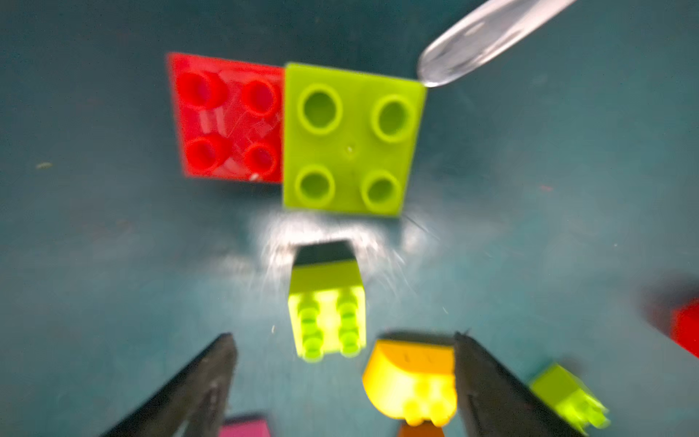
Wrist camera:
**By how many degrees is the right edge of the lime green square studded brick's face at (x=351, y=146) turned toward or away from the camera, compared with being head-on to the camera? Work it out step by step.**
Normal (right, down, forward): (0.09, 0.36, -0.93)
Result: 6 degrees away

